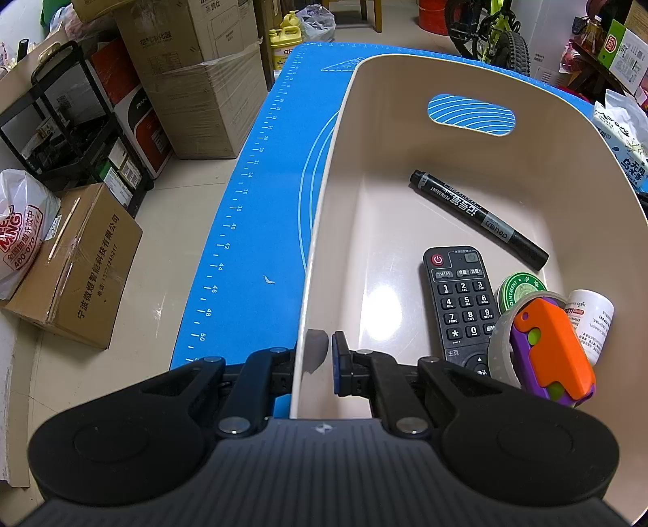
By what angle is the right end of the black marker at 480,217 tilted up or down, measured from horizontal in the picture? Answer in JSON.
{"direction": "down", "degrees": 34}

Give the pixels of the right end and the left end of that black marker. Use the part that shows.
545,264 and 411,174

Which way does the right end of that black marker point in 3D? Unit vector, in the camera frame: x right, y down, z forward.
(0.77, 0.55, -0.31)

